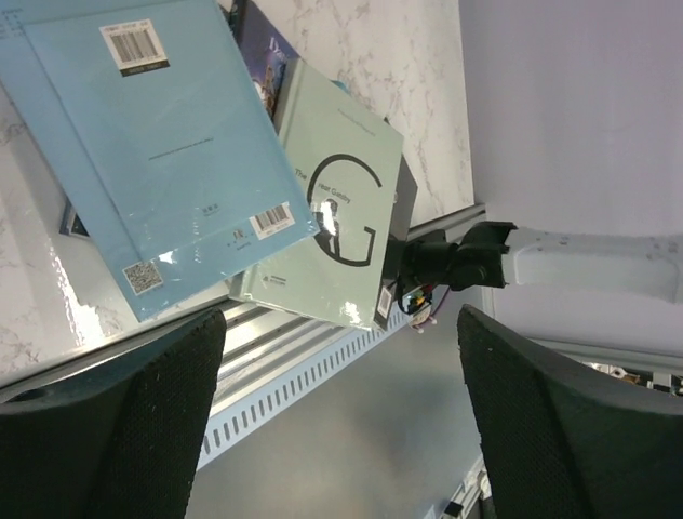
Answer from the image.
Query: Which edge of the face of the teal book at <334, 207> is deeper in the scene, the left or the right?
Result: the right edge
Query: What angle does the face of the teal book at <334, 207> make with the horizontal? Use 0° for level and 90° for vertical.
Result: 9 degrees
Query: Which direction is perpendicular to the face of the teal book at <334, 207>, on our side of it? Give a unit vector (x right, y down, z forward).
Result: (0.66, -0.04, -0.75)
